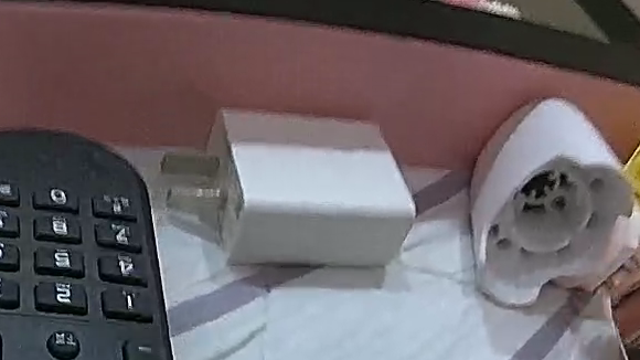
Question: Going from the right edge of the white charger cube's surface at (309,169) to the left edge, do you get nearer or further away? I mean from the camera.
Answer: nearer

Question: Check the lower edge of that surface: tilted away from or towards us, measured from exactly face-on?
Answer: towards

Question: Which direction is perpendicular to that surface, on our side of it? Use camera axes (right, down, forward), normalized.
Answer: [0.33, -0.69, -0.64]

